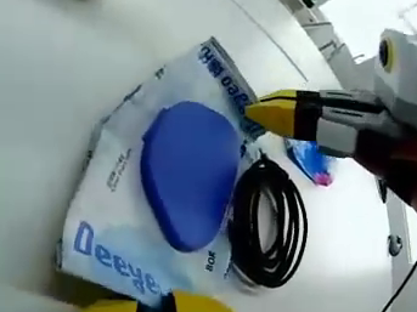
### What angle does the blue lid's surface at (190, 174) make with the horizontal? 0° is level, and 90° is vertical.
2°.

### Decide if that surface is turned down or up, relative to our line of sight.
Up.

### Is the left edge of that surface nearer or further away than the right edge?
Nearer.

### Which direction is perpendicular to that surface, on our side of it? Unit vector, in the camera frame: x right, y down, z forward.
(0.69, -0.31, -0.65)

